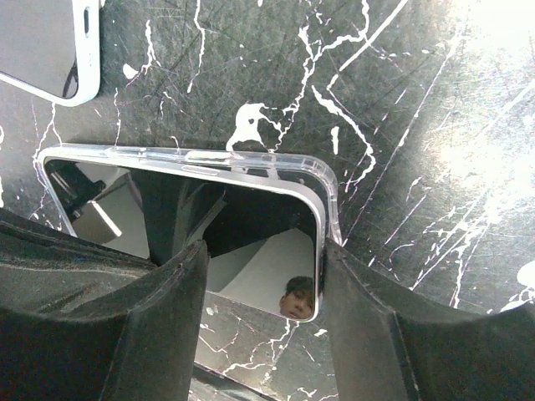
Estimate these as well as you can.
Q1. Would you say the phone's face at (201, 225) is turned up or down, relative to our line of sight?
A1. Down.

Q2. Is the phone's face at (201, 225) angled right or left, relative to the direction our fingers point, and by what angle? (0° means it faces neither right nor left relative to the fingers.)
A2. 21 deg left.

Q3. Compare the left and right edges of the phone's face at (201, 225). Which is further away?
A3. Left.

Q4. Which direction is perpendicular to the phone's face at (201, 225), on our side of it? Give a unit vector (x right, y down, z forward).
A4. (-0.36, 0.52, -0.78)

